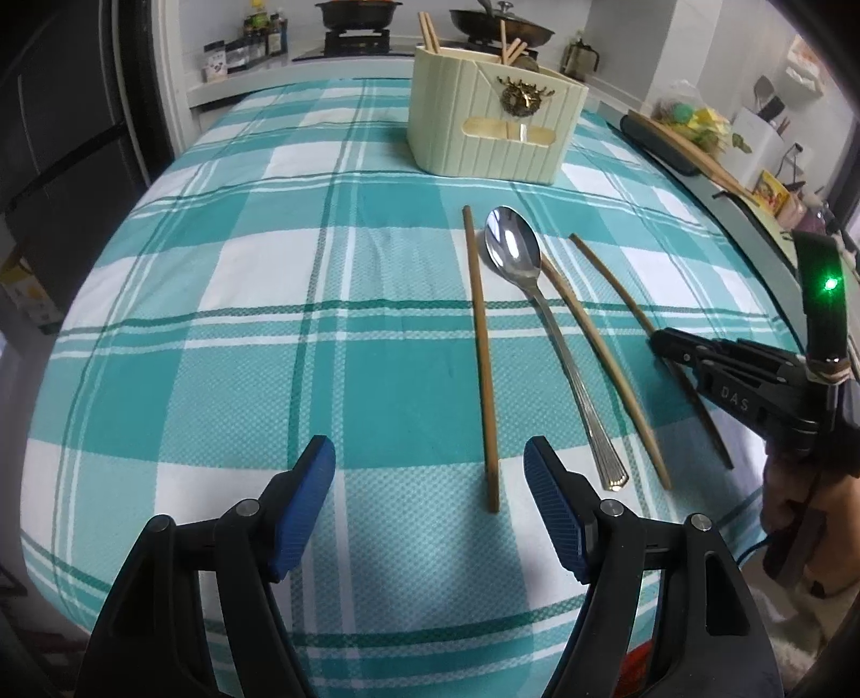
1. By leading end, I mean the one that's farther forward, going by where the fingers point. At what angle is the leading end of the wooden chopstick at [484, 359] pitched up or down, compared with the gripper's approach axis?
42° up
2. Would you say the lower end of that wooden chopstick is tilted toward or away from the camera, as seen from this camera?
toward the camera
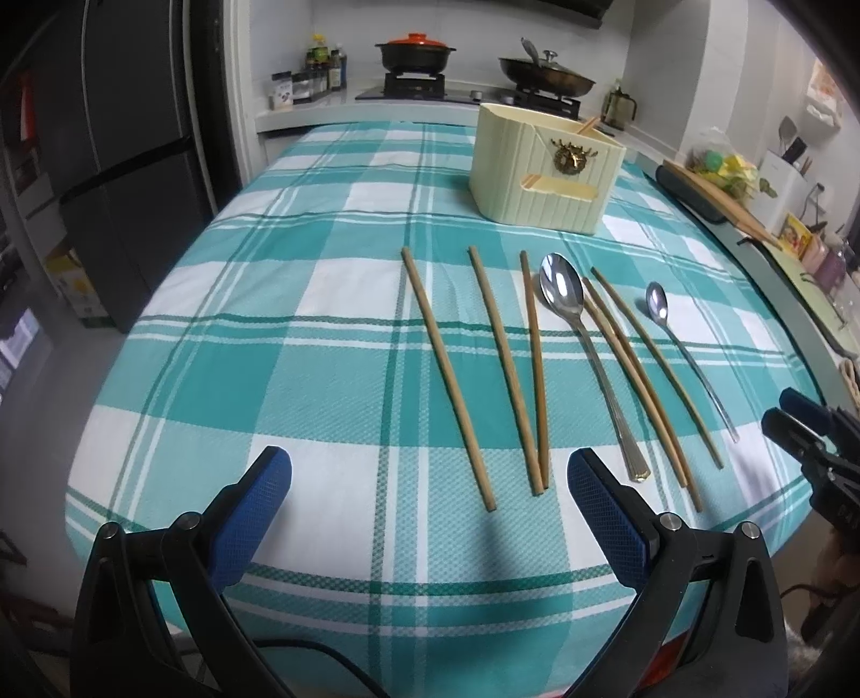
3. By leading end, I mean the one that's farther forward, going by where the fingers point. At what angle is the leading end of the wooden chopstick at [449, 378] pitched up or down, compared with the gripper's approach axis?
35° up
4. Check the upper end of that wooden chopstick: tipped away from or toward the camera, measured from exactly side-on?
away from the camera
